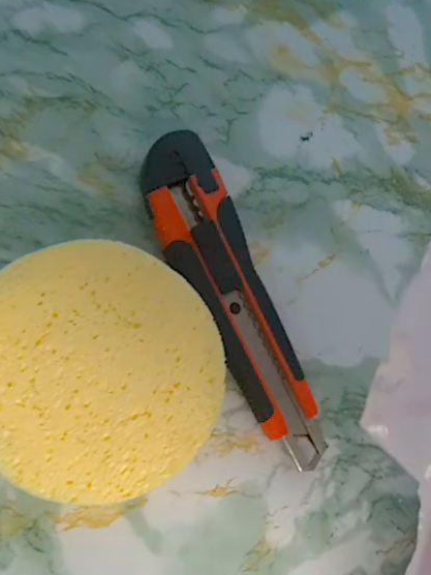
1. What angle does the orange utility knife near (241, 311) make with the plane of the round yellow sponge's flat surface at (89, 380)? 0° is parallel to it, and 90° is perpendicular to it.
4 deg.
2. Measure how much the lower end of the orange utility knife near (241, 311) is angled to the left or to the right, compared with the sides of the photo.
25 deg to the right.
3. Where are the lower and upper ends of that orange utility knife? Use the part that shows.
(314, 467) and (160, 137)
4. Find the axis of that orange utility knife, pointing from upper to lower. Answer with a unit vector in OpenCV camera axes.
(0.43, 0.90, -0.03)
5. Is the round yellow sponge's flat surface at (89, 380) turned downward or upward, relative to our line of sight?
Upward.
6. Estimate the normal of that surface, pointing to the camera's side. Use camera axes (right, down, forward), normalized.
(0.28, -0.25, -0.93)
